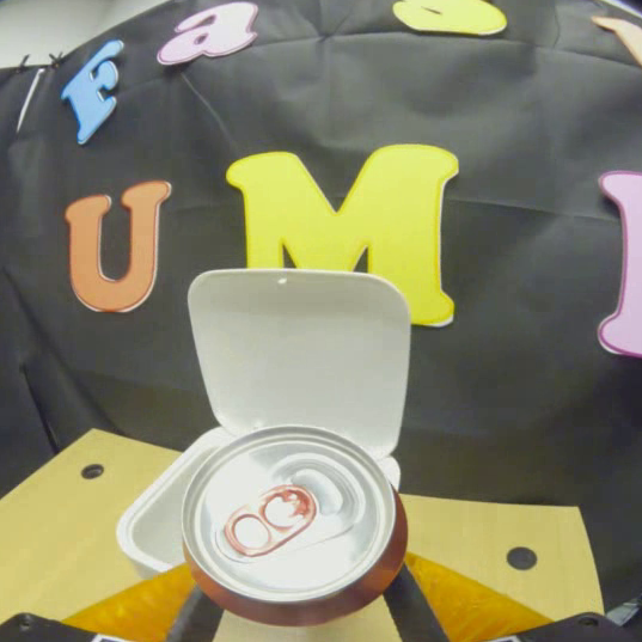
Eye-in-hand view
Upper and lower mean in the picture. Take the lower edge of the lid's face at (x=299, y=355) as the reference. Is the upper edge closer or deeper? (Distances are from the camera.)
Closer.
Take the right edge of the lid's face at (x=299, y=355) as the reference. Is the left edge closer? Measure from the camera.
Nope.
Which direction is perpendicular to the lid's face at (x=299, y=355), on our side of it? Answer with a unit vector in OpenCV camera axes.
[-0.28, 0.34, -0.90]
